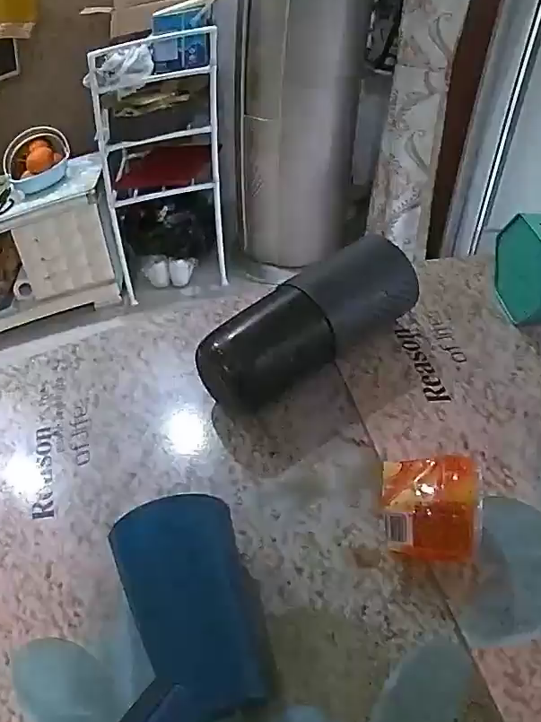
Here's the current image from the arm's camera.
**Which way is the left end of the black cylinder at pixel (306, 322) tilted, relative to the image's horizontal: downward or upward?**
Down.

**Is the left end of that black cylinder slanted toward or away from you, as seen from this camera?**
Toward.

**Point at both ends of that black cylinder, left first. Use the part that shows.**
(208, 391) and (409, 259)

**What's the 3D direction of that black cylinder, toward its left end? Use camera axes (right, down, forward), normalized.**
(-0.77, 0.54, -0.35)

